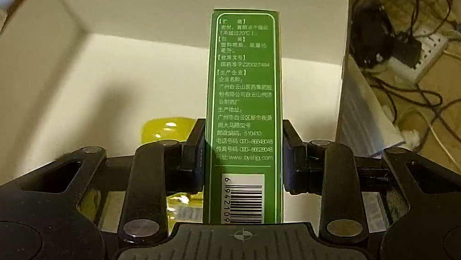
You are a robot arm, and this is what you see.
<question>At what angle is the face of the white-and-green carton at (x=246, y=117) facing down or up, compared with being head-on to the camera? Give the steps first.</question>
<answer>Normal (right, down, forward): (-0.06, -0.18, -0.98)
Result: Up by 12 degrees.</answer>
